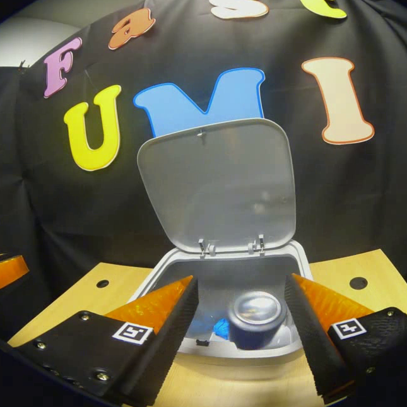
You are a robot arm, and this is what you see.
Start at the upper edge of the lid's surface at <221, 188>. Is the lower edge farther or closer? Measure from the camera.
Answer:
farther
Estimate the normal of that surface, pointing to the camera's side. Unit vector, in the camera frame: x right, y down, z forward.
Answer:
(-0.19, 0.48, -0.86)
